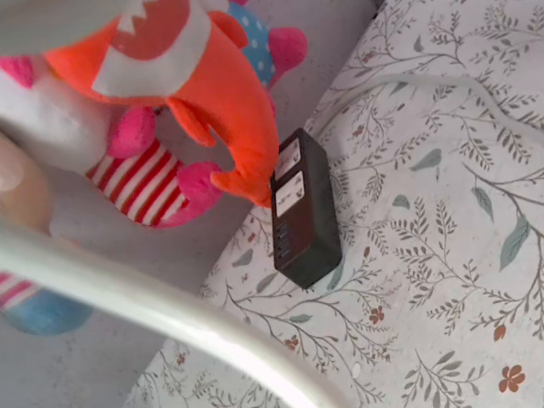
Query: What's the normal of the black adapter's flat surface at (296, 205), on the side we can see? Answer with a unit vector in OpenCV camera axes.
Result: (-0.71, -0.56, -0.43)
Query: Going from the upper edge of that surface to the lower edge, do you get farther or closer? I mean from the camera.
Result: closer
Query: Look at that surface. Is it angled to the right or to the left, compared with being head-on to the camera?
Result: to the left
